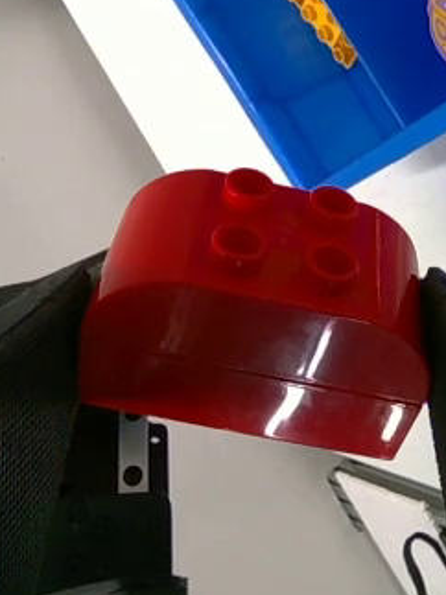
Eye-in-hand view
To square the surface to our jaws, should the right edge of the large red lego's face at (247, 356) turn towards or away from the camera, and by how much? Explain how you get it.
Normal (right, down, forward): x=-0.12, y=0.66, z=-0.74
Line between the fingertips: x=1.00, y=0.01, z=-0.09
Result: turn it away from the camera by 3°
